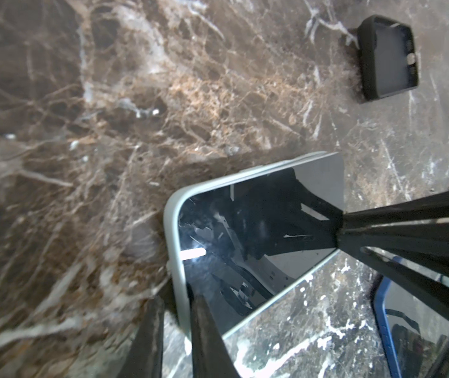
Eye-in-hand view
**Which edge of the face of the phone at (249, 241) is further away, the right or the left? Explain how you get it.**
Normal (right, down, forward): [0.66, -0.03, -0.75]
Result: right

